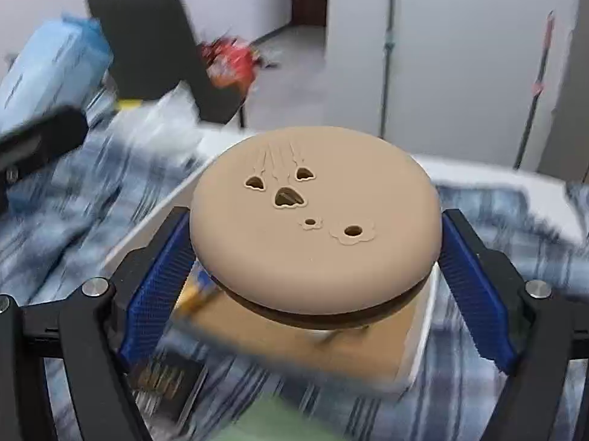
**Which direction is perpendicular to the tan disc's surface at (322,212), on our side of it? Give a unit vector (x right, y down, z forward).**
x=-0.02, y=-0.63, z=-0.78

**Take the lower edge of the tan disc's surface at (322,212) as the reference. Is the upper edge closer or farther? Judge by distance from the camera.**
Farther

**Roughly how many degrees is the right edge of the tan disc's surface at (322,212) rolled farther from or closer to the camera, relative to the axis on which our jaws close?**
0°

